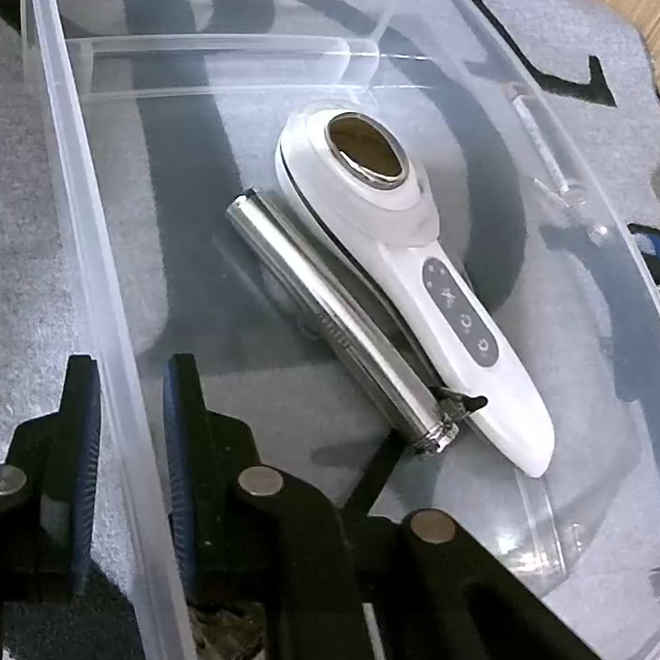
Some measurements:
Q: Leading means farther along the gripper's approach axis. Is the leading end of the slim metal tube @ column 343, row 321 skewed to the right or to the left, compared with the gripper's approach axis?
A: Left.
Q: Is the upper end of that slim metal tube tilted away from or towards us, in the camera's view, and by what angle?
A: Away by 2°.
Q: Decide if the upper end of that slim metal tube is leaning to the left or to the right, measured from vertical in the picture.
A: Left.
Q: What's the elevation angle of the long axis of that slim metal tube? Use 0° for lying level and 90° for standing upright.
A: 1°.
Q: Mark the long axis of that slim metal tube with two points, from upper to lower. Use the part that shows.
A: column 237, row 197 and column 443, row 448
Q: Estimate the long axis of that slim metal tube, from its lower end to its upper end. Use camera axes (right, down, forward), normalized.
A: (-0.64, -0.77, 0.04)
